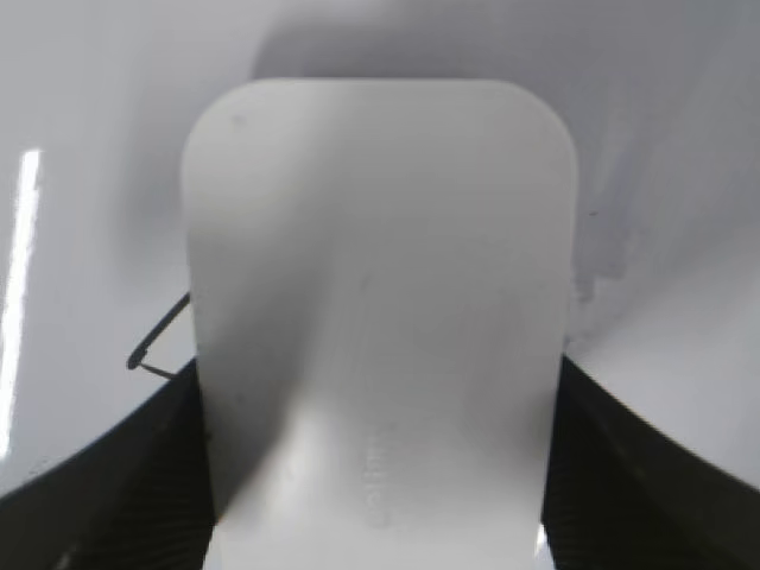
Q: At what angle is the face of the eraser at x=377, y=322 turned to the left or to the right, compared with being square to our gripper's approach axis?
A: 3° left
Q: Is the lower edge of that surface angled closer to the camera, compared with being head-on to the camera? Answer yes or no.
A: No
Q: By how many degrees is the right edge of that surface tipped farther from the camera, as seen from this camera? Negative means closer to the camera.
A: -1
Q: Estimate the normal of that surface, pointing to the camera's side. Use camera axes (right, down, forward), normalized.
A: (-0.02, 0.29, -0.96)
